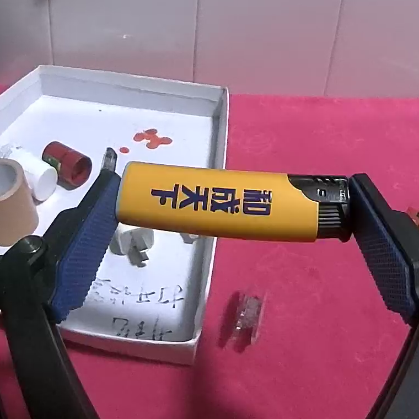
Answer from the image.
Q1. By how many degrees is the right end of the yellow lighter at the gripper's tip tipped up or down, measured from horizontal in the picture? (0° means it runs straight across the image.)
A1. 5 deg down

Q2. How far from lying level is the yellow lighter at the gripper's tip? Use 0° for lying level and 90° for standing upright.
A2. 3 deg

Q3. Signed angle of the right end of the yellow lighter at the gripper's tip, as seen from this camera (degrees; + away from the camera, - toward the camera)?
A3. -2

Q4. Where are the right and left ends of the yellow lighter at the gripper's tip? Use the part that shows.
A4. (351, 211) and (119, 190)

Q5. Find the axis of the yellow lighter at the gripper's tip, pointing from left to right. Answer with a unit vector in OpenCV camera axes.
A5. x=0.99, y=0.10, z=-0.11

